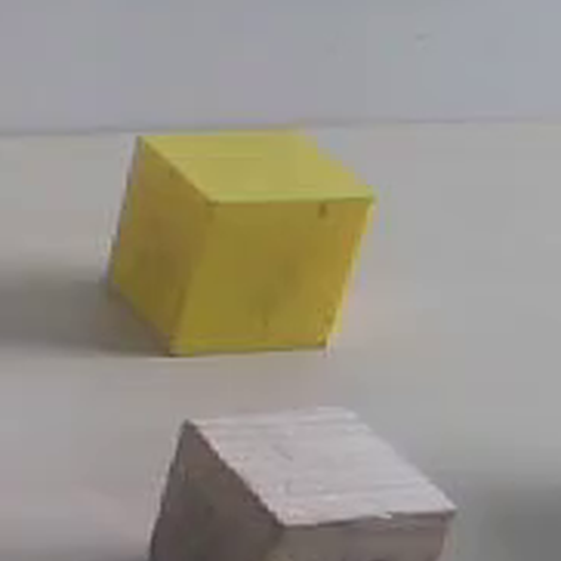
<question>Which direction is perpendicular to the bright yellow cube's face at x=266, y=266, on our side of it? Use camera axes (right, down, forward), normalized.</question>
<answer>[0.46, 0.48, -0.75]</answer>
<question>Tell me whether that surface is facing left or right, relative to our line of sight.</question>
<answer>Right</answer>
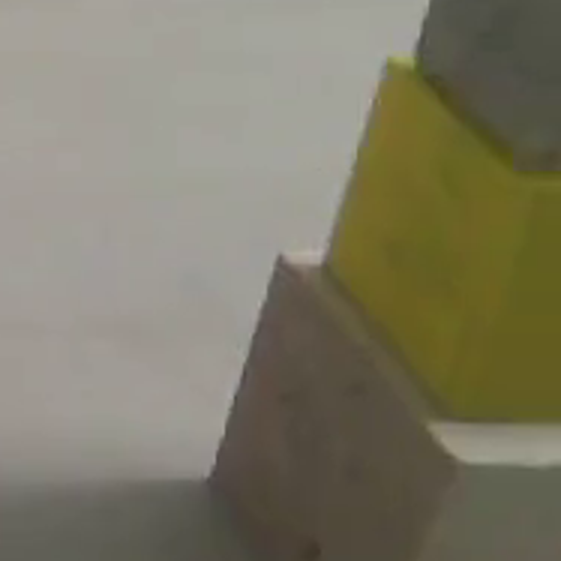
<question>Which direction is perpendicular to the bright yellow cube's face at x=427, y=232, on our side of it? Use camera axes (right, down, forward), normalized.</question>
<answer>[-0.89, 0.04, -0.46]</answer>
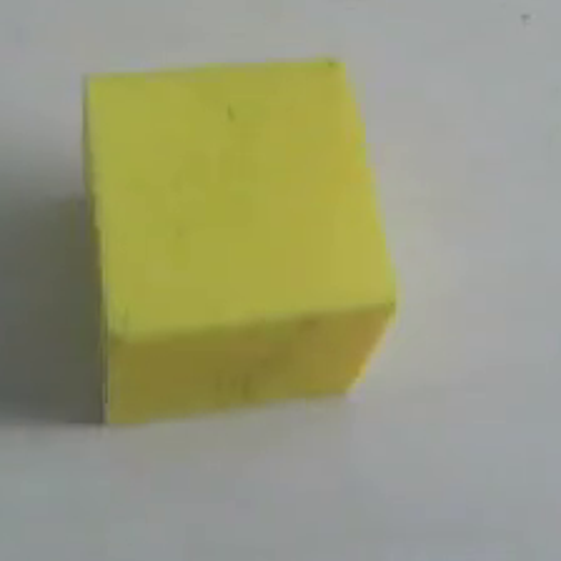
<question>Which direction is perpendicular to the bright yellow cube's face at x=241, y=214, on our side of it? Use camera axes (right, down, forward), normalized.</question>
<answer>[0.14, -0.37, -0.92]</answer>
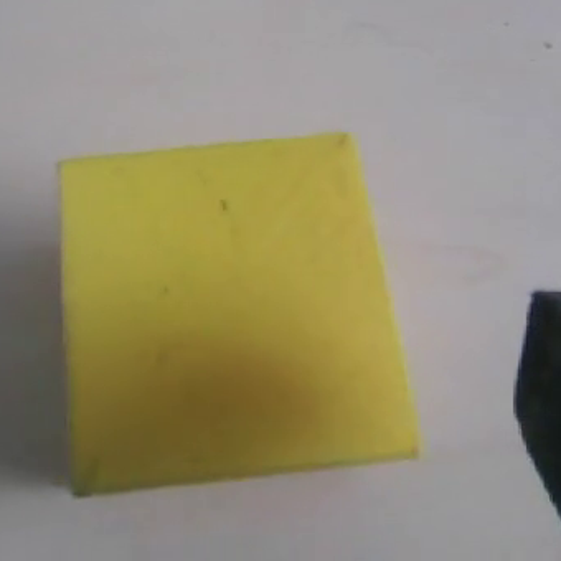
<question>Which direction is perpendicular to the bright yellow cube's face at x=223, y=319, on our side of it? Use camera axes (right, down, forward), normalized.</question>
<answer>[0.11, -0.24, -0.96]</answer>
